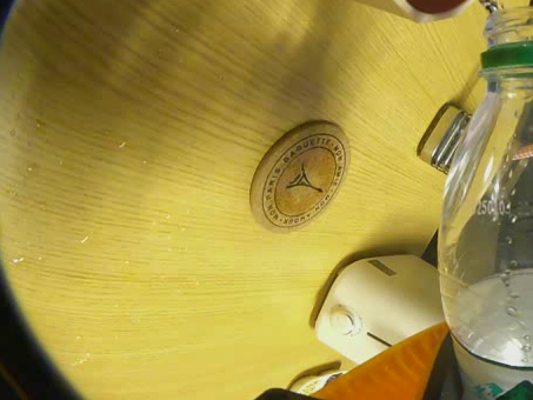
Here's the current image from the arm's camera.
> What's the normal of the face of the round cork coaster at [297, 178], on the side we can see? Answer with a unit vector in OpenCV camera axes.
[0.60, 0.43, -0.68]
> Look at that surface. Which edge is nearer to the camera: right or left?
The left edge
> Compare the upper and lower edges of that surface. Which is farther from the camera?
The lower edge
